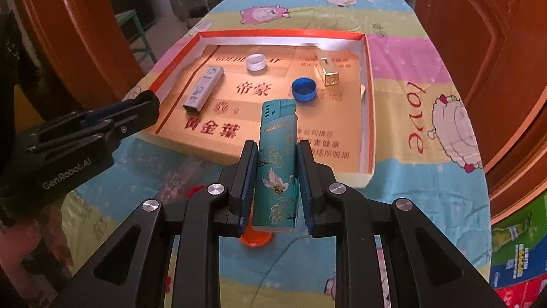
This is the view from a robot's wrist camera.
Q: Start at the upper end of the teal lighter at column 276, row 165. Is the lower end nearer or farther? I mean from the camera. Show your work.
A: Ends: lower column 273, row 231; upper column 279, row 99
Axis, upper to lower (right, down, forward): x=-0.05, y=0.88, z=-0.47
Result: nearer
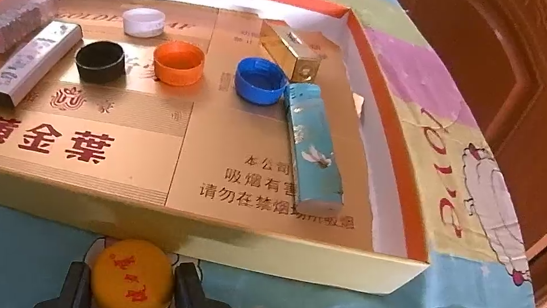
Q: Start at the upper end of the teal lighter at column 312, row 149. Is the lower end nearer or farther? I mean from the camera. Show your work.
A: Ends: lower column 320, row 216; upper column 300, row 82
Axis, upper to lower (right, down, forward): x=0.04, y=0.78, z=-0.63
Result: nearer
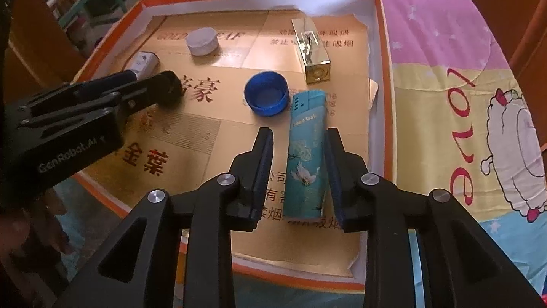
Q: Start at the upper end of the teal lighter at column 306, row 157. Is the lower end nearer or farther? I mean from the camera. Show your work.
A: Ends: lower column 303, row 223; upper column 308, row 90
Axis, upper to lower (right, down, forward): x=-0.10, y=0.95, z=-0.28
Result: nearer
